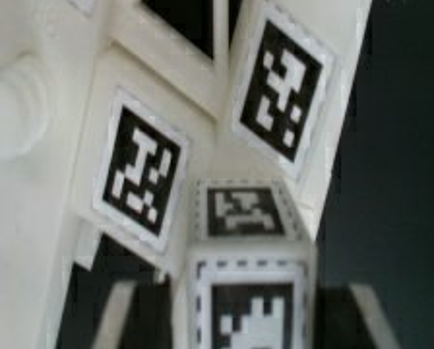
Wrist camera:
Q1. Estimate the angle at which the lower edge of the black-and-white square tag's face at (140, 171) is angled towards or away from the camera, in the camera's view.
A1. 20 deg away from the camera.

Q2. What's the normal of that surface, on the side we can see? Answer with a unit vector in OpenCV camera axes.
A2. [0.04, 0.35, -0.94]

